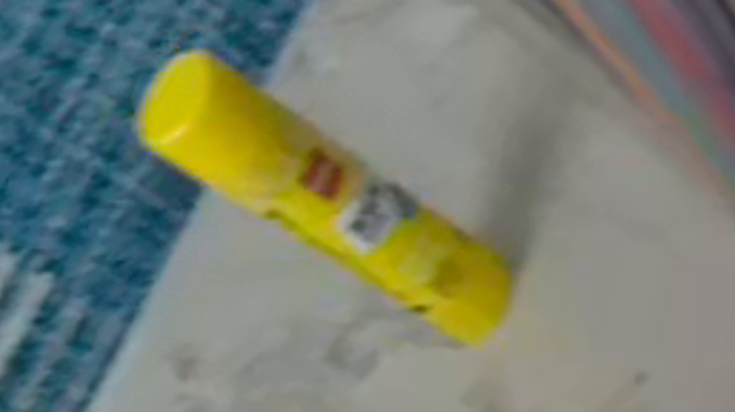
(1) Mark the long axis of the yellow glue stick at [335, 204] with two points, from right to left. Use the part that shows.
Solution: [504, 314] and [151, 84]
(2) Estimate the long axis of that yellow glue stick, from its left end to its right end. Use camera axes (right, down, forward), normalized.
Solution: x=0.74, y=0.46, z=0.49
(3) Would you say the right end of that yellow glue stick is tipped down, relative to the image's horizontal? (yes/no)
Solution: Yes
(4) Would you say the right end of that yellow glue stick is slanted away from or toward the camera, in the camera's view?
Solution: Away from the camera
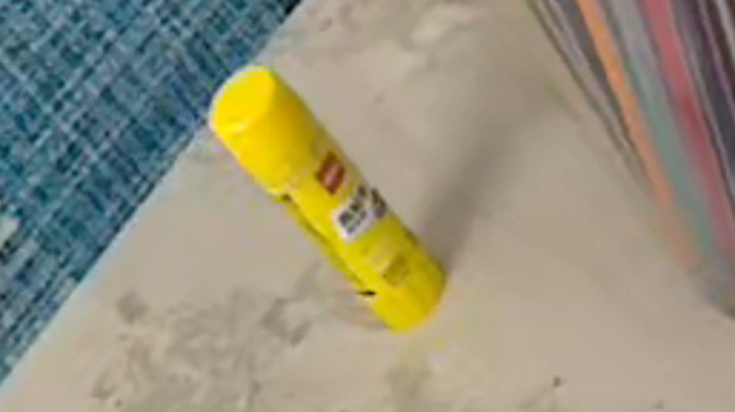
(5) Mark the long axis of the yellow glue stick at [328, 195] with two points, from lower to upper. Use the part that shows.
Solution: [428, 312] and [228, 80]
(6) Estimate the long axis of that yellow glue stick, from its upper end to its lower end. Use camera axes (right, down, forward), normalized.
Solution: x=0.56, y=0.61, z=0.57
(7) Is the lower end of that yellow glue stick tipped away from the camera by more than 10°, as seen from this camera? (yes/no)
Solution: Yes
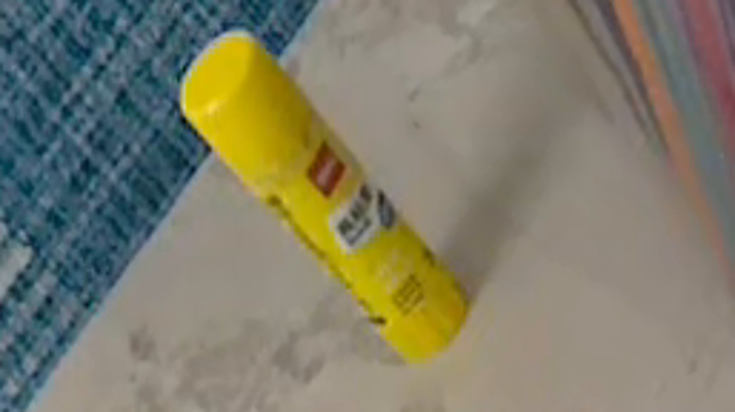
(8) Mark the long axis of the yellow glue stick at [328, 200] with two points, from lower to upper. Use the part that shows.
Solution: [451, 338] and [198, 56]
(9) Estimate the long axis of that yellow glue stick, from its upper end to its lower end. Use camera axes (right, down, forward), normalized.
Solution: x=0.60, y=0.60, z=0.53
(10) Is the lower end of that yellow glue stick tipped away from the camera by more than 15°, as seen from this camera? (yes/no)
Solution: Yes
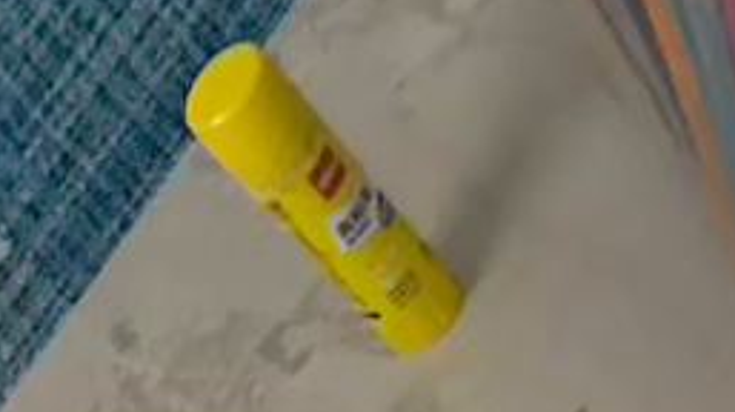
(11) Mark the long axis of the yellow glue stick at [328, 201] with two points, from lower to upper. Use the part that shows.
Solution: [445, 335] and [208, 64]
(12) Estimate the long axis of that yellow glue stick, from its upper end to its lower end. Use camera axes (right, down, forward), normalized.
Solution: x=0.57, y=0.60, z=0.56
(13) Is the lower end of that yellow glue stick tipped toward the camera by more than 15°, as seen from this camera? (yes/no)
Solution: No
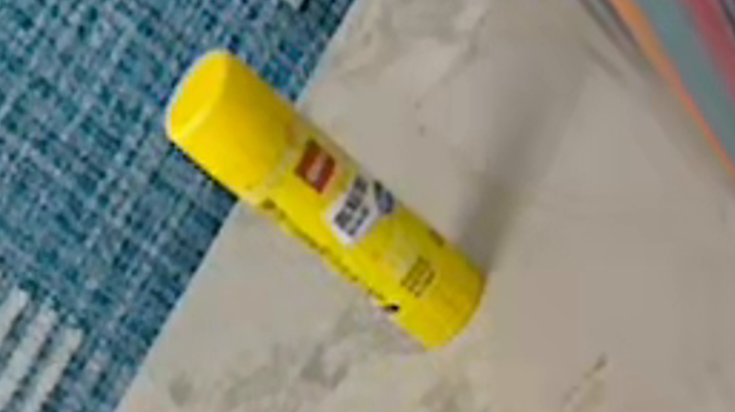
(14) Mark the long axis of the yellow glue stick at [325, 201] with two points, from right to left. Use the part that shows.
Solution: [468, 316] and [180, 84]
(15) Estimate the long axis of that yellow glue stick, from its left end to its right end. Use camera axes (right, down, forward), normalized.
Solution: x=0.71, y=0.53, z=0.46
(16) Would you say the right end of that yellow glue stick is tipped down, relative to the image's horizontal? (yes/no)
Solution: Yes
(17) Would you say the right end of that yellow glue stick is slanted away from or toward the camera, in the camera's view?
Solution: Away from the camera
